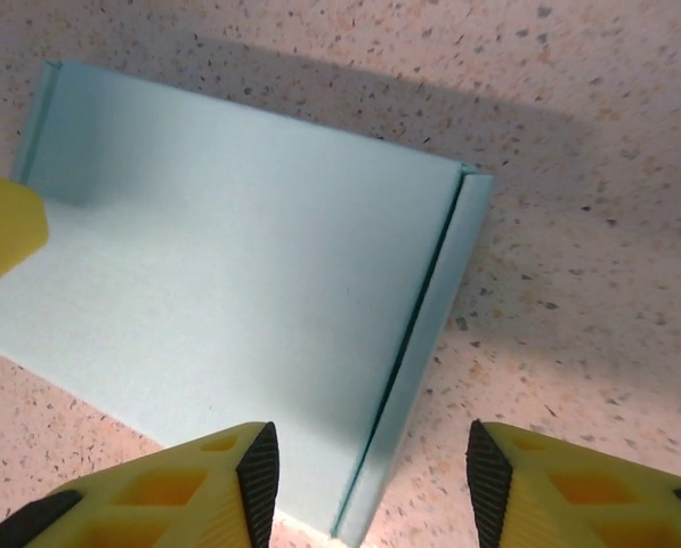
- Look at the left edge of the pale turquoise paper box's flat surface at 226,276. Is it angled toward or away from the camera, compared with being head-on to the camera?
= Away
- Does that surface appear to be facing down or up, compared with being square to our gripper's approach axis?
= Up
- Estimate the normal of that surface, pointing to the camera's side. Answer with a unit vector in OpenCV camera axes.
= (-0.34, -0.06, -0.94)
